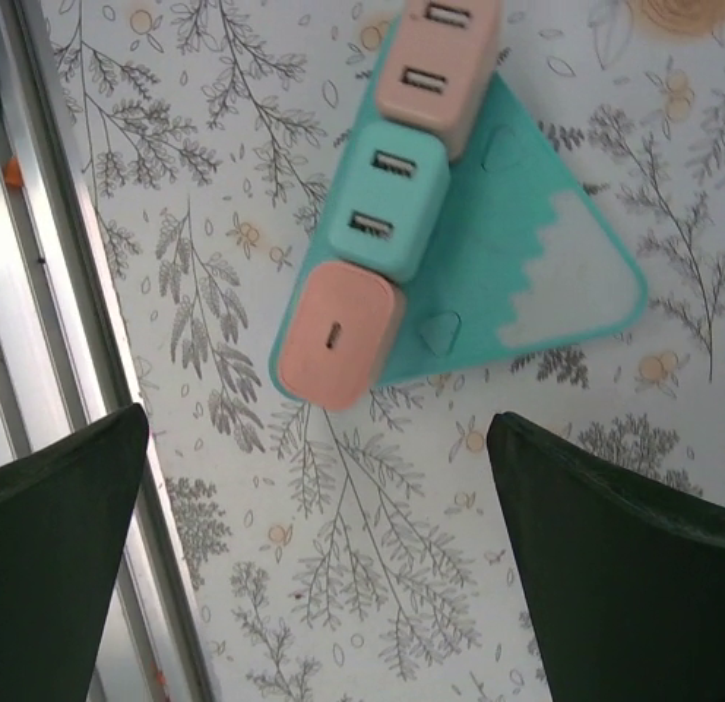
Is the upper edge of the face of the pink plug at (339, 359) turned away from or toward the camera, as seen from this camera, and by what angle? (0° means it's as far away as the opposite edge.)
9 degrees toward the camera
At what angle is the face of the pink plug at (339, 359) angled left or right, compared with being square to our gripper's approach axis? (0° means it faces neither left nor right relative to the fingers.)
11 degrees left
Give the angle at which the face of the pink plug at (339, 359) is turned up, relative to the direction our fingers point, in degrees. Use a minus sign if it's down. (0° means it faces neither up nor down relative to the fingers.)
42
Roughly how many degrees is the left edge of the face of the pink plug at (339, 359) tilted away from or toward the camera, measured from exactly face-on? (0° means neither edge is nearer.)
7 degrees away from the camera
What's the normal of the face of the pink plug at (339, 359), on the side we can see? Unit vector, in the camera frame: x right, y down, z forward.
x=-0.08, y=0.13, z=-0.99
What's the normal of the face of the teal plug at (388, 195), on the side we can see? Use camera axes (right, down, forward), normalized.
x=-0.11, y=0.08, z=-0.99
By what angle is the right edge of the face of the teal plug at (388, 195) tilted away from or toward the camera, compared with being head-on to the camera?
4 degrees toward the camera
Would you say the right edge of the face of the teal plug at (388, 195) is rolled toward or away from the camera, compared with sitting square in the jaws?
toward the camera
